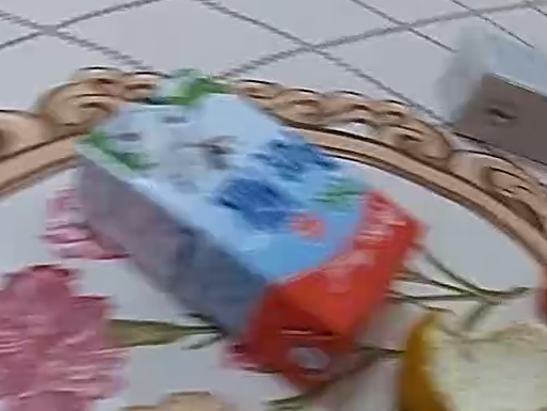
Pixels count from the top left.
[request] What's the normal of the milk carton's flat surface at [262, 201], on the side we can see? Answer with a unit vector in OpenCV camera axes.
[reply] x=0.27, y=-0.60, z=-0.75
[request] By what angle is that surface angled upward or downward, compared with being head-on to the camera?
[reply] 39 deg up
